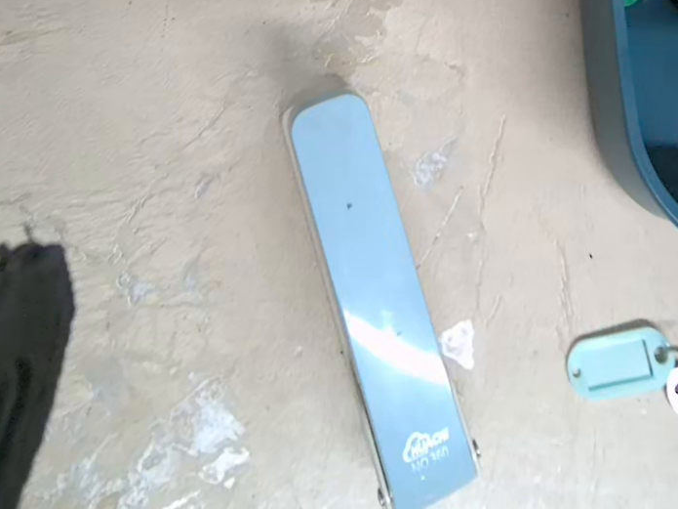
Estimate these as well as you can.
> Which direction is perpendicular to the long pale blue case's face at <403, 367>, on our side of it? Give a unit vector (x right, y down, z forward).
x=0.20, y=0.15, z=-0.97
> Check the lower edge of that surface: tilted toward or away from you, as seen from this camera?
away from me
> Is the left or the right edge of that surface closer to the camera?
the left edge
